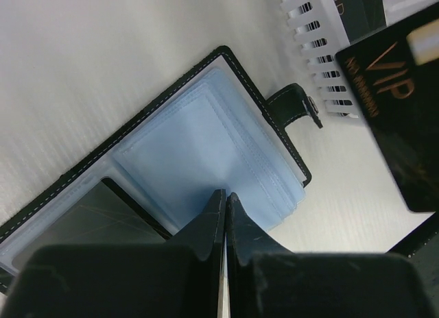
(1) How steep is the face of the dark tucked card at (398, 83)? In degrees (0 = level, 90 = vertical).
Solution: 66°.
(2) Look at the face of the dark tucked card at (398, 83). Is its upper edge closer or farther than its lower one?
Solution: Closer.
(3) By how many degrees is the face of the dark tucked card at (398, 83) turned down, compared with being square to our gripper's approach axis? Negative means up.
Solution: -8
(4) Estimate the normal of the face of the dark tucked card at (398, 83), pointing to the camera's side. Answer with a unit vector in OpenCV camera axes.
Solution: [-0.58, 0.54, -0.61]
